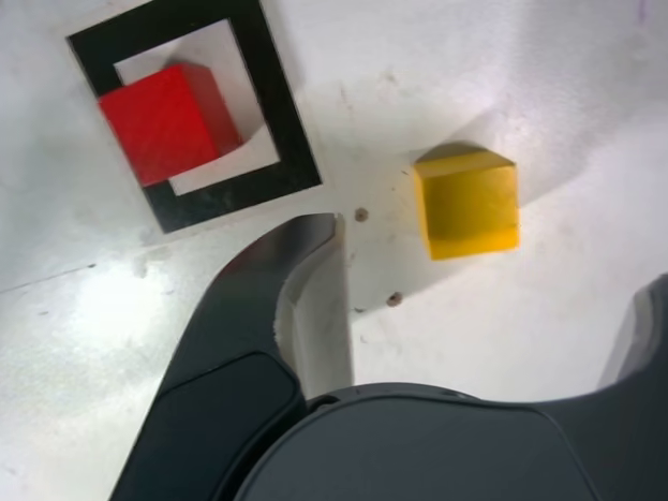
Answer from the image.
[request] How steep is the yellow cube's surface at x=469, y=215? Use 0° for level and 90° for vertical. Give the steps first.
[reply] Normal (right, down, forward): (-0.11, 0.34, -0.93)
Up: (-0.07, 0.37, -0.93)
Result: 3 degrees.
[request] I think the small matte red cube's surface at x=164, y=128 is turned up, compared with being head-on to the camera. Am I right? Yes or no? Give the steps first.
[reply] Normal (right, down, forward): (-0.09, 0.39, -0.92)
Result: No.
